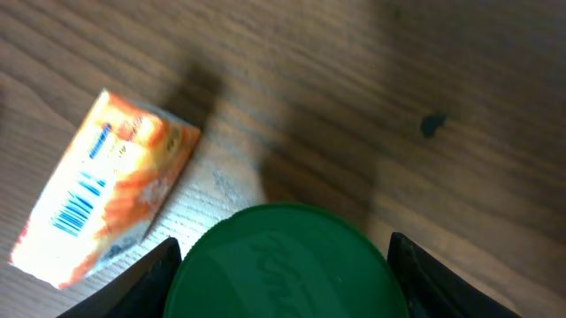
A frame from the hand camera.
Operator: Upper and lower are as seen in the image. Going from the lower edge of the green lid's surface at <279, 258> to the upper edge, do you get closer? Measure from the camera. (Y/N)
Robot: N
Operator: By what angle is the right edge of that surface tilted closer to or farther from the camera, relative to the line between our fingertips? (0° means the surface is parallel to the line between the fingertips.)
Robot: Farther by 4 degrees.
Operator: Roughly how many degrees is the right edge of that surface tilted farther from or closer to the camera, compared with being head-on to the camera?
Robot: Farther by 4 degrees.
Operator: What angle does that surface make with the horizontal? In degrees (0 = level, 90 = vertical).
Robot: 30 degrees.
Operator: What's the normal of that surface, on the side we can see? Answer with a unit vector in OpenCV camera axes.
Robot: [0.08, -0.47, -0.88]
